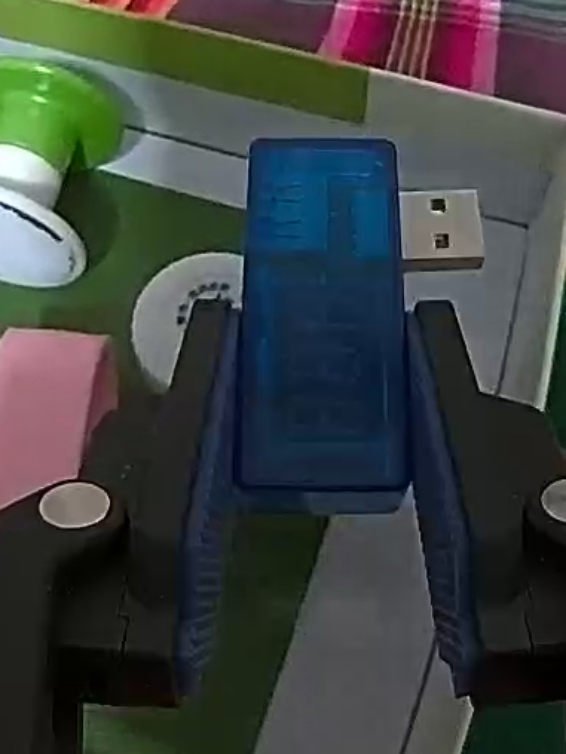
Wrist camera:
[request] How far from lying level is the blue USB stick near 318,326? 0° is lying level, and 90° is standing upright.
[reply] 2 deg.
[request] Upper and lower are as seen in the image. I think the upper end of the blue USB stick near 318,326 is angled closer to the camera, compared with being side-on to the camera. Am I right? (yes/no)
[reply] No.
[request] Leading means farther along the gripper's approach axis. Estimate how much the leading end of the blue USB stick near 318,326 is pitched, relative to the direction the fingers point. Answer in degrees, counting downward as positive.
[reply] -38
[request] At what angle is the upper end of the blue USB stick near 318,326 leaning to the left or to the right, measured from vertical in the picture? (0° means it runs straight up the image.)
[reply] 0 deg.
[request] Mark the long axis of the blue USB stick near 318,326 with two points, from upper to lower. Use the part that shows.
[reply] 319,139 and 318,512
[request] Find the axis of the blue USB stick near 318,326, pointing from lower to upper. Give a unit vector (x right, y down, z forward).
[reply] x=0.02, y=-0.94, z=0.34
